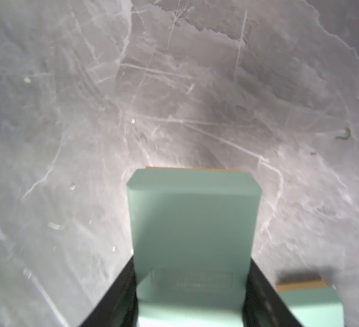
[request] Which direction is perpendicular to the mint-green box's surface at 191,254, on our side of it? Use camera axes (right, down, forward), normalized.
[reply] [-0.05, 0.31, -0.95]
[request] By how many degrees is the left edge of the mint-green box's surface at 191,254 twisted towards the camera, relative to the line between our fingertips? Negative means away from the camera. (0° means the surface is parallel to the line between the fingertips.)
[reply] -1
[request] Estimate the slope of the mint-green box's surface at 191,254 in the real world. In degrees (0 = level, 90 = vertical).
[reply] 6°
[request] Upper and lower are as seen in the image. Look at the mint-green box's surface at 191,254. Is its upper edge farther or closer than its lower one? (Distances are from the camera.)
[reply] Closer
